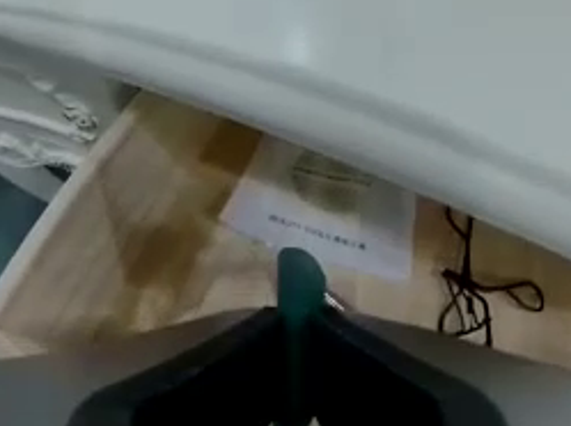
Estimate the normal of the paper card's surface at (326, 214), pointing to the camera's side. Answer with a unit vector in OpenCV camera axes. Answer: [-0.10, -0.33, -0.94]
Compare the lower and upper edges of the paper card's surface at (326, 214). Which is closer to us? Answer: the lower edge
